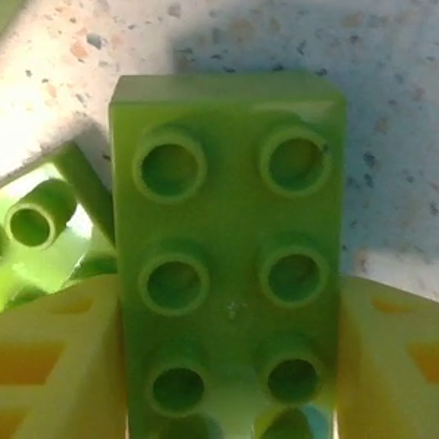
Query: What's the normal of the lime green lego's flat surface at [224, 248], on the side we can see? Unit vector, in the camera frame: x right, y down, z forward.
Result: [0.03, 0.40, -0.91]
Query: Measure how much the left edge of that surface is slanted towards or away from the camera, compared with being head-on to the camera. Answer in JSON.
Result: {"direction": "towards", "degrees": 3}
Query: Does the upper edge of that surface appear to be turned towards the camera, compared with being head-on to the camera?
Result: Yes.
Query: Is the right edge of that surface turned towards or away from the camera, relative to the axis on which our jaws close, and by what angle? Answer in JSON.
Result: {"direction": "away", "degrees": 3}
